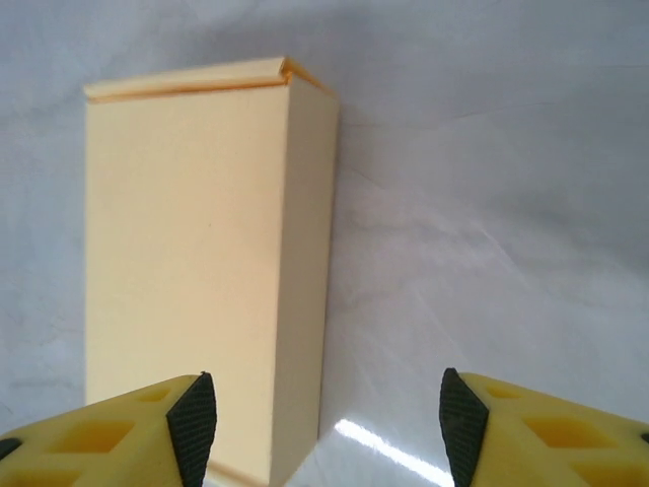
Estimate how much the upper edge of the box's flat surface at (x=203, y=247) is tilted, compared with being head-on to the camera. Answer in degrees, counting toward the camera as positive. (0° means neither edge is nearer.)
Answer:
7
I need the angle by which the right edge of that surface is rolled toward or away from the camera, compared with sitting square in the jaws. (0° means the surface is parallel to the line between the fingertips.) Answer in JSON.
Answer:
{"direction": "toward", "degrees": 24}
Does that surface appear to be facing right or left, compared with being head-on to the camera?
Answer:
left
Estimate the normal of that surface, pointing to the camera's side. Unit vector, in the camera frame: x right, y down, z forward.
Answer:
(-0.40, 0.08, -0.91)
